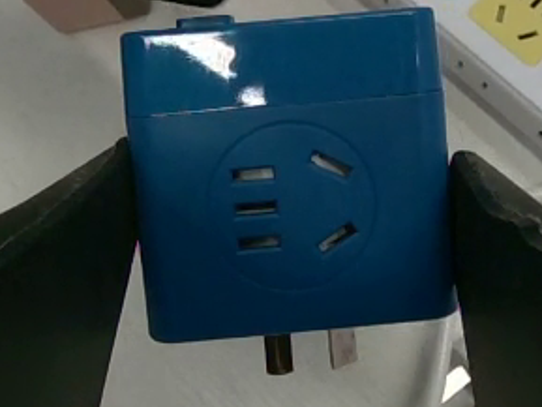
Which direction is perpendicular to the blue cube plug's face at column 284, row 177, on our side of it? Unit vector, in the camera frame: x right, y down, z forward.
x=-0.06, y=0.20, z=-0.98

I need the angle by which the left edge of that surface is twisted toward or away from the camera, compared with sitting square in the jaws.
Toward the camera by 1°

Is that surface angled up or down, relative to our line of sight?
Down

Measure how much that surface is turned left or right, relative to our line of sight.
Left by 2°

